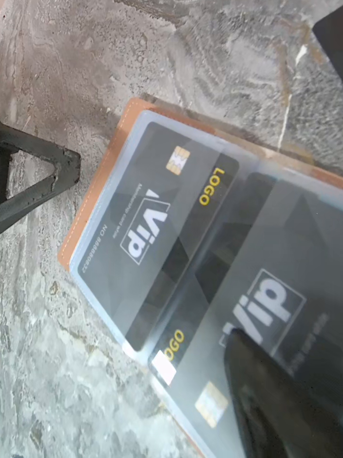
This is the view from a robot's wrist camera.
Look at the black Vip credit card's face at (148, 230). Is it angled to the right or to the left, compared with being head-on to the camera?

to the left

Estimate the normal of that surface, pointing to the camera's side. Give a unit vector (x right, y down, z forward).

x=-0.54, y=-0.14, z=-0.83

